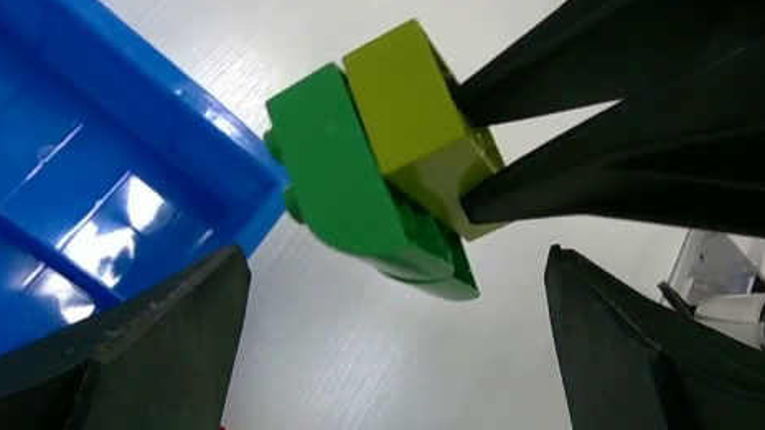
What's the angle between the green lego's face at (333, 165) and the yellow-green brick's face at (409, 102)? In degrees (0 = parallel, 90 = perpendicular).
2°
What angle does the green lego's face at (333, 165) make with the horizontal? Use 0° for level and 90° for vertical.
51°
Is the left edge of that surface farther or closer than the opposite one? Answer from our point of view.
farther
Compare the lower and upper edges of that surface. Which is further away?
the upper edge
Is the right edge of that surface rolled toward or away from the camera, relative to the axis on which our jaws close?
toward the camera
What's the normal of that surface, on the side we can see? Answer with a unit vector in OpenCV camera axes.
[-0.39, -0.26, -0.89]
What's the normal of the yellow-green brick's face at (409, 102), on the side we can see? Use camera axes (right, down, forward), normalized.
[-0.35, -0.25, -0.90]
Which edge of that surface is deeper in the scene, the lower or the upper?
the upper edge
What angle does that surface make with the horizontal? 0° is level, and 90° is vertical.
49°
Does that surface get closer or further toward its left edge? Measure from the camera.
further
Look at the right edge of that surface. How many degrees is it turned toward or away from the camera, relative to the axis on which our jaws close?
toward the camera by 17°
